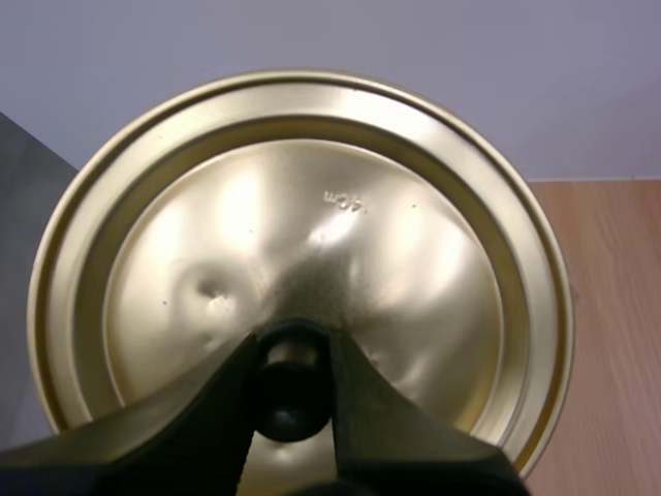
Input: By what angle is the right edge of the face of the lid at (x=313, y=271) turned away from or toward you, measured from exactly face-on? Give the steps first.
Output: Normal (right, down, forward): (-0.02, 0.00, -1.00)
Result: 4° toward
